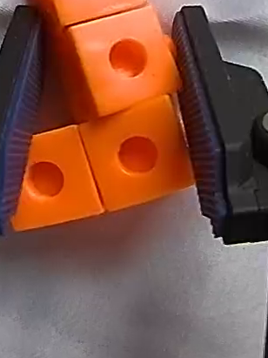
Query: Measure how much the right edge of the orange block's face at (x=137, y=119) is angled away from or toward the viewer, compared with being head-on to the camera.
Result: Away from the viewer by 10 degrees
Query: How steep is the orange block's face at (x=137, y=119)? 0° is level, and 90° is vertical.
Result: 9 degrees
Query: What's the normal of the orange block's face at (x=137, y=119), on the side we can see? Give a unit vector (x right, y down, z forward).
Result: (0.17, 0.20, -0.97)
